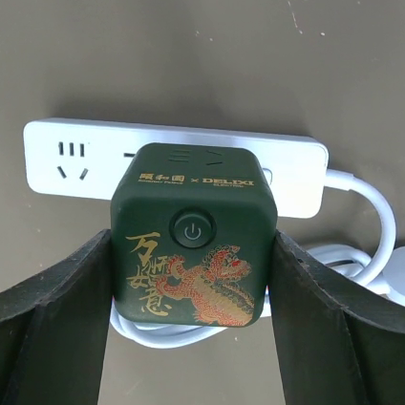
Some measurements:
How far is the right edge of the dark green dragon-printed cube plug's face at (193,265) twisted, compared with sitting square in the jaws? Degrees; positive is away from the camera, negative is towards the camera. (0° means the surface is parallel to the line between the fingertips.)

0

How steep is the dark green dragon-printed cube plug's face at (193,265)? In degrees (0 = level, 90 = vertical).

7°

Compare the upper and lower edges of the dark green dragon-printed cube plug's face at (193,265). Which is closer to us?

the upper edge

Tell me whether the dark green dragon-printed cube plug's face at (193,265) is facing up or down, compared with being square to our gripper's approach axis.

up

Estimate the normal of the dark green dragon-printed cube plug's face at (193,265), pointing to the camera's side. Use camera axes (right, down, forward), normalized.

x=0.01, y=0.35, z=-0.94

